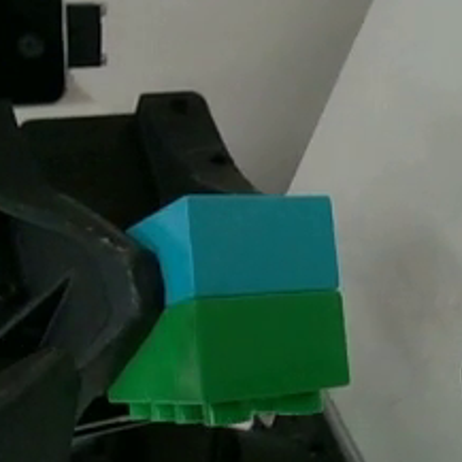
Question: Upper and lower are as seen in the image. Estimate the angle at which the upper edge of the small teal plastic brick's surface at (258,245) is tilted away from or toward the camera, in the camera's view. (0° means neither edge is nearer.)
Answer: 0°.

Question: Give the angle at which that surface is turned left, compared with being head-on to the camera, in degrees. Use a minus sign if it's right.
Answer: -17

